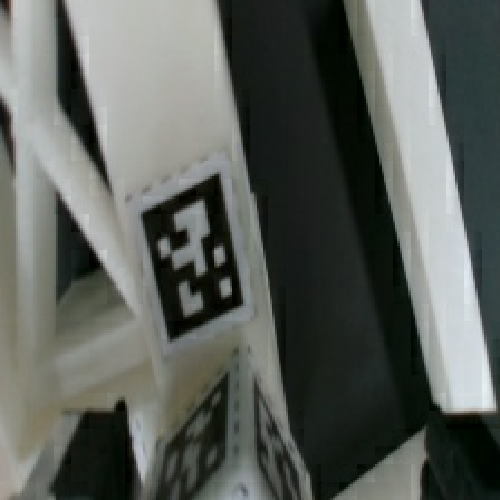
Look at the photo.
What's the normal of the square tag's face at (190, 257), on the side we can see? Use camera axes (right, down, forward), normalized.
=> (0.04, 0.29, -0.96)
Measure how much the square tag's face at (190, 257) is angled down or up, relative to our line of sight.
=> down by 17 degrees
